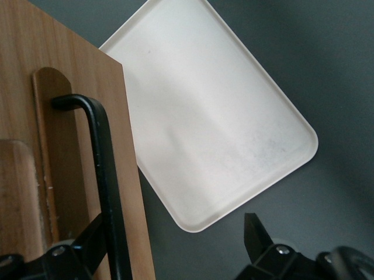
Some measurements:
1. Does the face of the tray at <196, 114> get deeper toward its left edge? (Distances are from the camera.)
Yes
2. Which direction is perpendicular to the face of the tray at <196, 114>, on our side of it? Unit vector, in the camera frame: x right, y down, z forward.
[-0.26, 0.01, -0.96]
